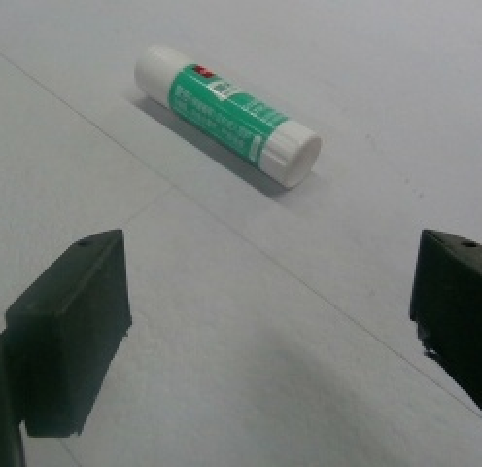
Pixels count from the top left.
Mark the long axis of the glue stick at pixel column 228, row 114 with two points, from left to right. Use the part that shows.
column 139, row 58 and column 310, row 167

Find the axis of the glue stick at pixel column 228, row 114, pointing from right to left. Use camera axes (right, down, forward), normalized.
(-0.74, -0.57, 0.35)

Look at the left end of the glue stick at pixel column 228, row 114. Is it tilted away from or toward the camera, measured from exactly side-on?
away

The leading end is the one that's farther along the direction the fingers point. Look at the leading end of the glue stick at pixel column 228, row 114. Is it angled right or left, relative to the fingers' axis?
left

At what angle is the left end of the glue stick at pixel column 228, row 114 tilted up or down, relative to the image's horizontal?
up by 33 degrees

